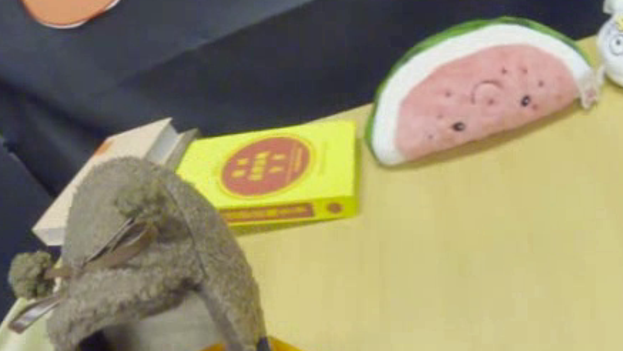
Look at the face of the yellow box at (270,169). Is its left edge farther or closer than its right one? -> farther
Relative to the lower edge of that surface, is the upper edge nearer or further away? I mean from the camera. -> further away
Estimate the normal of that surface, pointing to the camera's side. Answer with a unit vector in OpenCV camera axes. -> x=-0.25, y=-0.70, z=-0.67
